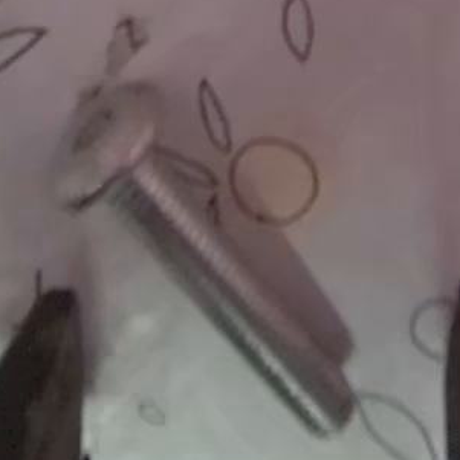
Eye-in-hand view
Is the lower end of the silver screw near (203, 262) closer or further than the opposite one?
Further.

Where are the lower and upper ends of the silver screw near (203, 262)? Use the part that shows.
(346, 423) and (73, 115)

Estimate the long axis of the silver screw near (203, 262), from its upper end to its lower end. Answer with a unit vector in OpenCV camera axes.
[0.64, 0.63, 0.43]

